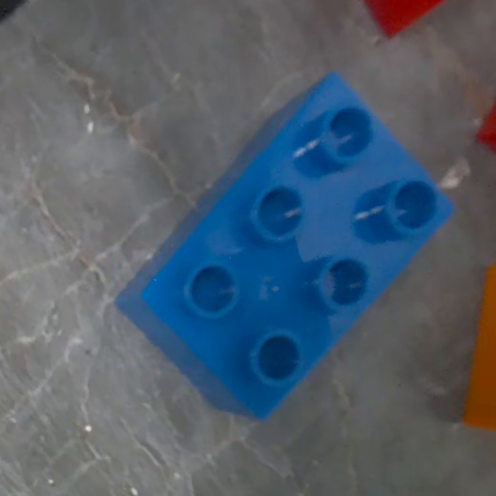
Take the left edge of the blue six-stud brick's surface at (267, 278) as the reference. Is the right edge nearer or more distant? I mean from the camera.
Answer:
More distant.
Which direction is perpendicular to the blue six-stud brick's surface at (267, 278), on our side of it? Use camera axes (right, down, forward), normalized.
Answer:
[0.43, -0.11, -0.90]
